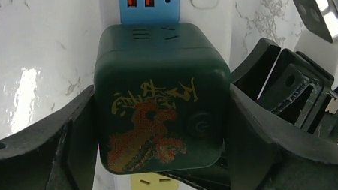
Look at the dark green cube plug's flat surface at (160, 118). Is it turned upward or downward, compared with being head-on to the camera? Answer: Down.
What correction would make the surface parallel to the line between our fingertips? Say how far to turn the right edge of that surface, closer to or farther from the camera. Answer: Turn it 9 deg closer to the camera.
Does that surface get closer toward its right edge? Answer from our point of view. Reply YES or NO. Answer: NO
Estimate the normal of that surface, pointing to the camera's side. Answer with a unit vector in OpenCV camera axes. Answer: x=0.16, y=0.45, z=-0.88
